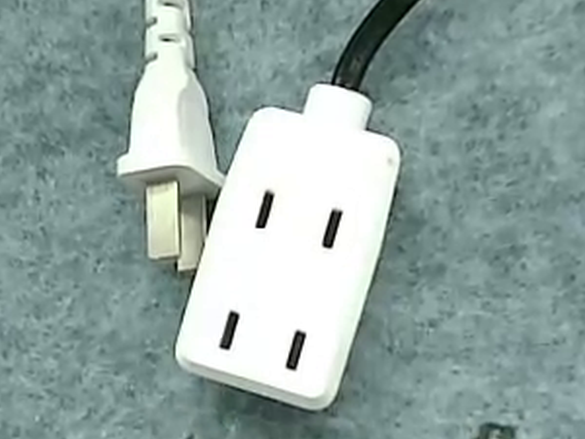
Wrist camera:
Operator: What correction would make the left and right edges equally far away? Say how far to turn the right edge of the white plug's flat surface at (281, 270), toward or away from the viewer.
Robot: Turn it away from the viewer by 4°
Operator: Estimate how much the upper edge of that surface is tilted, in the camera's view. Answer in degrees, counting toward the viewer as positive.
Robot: -6
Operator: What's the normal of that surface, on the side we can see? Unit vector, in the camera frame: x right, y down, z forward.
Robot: (-0.06, -0.15, -0.99)
